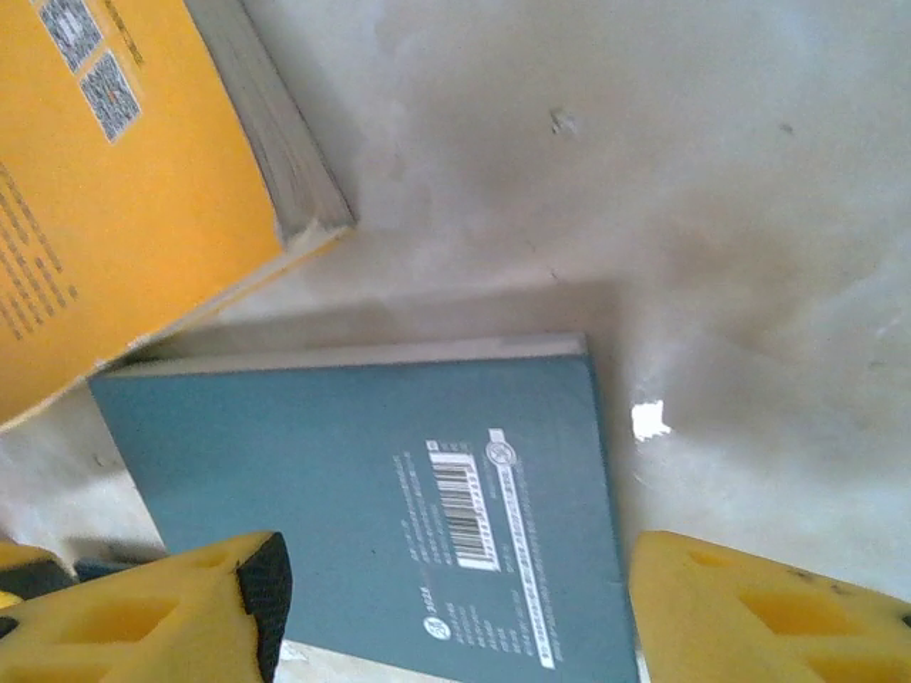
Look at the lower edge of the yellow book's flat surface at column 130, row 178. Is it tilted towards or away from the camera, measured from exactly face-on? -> away
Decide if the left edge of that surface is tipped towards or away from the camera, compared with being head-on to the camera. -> away
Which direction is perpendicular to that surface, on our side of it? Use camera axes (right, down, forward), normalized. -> (-0.43, 0.34, -0.84)
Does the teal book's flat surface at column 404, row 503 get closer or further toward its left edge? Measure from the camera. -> further
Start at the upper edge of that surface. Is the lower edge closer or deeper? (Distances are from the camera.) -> deeper
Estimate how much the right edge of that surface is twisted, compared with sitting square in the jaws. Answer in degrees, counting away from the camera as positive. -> -24
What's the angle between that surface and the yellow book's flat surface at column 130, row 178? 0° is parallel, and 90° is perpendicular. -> 4°
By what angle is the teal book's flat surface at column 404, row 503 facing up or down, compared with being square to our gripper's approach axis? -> 0°
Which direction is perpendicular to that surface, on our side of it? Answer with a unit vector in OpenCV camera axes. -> (-0.40, 0.40, -0.83)
